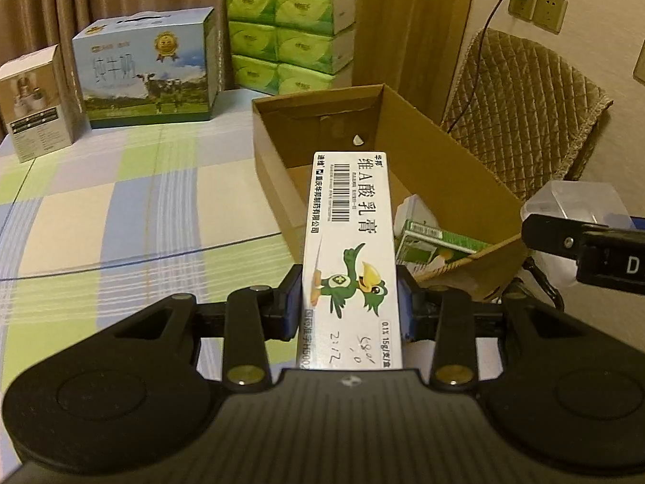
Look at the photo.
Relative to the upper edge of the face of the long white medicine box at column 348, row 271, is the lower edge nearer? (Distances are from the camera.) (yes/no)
yes
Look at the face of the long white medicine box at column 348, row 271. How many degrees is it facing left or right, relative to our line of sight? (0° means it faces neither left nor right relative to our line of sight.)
left by 2 deg
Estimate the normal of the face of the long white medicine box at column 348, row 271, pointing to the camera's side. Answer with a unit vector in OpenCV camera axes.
(-0.08, -0.57, -0.82)
